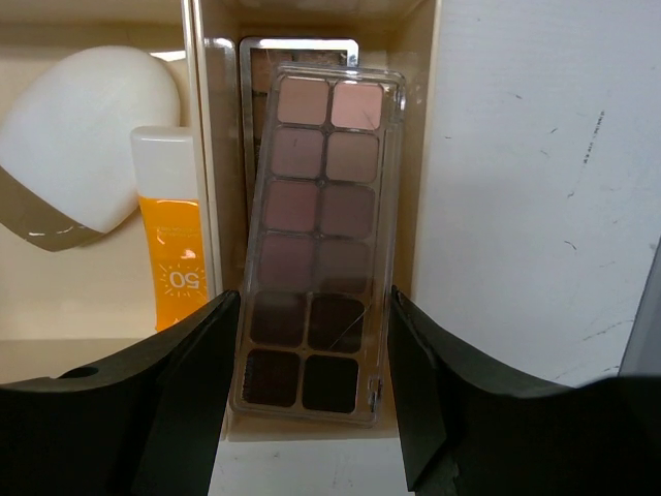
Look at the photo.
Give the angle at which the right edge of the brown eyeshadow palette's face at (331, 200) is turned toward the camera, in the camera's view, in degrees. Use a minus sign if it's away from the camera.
2
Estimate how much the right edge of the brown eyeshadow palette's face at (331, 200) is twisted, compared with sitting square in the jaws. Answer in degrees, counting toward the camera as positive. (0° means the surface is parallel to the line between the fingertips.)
2
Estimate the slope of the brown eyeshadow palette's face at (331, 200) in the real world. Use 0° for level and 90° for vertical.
23 degrees.
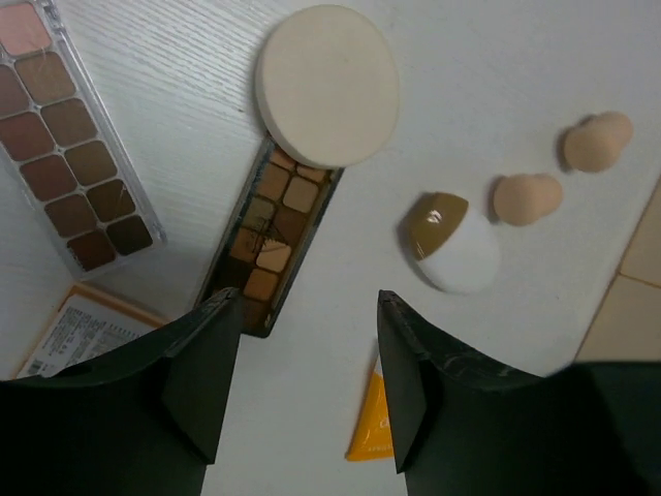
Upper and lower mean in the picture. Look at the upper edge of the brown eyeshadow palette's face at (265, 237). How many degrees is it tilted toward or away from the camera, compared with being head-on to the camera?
Toward the camera by 15 degrees.
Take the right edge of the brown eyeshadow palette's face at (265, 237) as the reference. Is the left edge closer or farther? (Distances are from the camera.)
Closer.
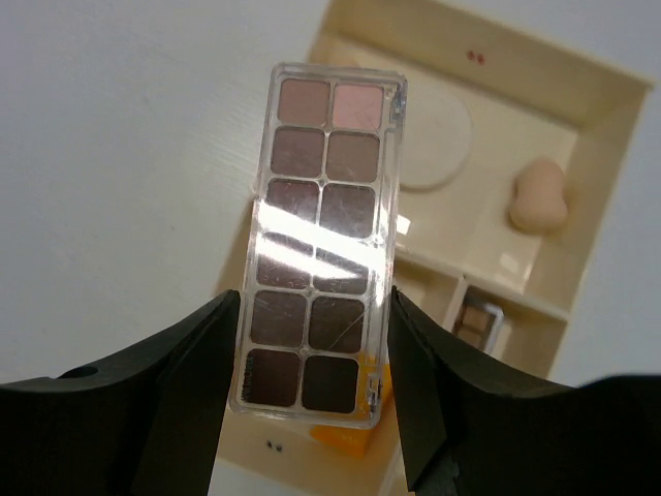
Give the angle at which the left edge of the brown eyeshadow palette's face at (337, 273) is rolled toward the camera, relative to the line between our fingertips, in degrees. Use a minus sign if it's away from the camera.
0
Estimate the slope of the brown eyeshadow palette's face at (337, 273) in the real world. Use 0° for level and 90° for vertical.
7 degrees.
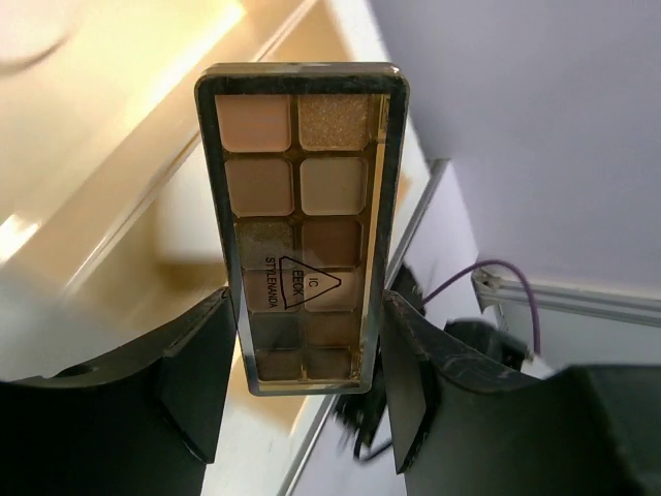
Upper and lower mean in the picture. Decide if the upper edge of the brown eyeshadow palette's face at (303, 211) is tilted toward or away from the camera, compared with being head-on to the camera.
Toward the camera.
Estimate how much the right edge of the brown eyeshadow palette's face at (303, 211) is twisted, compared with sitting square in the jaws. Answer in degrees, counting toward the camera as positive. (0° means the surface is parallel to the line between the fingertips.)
-1
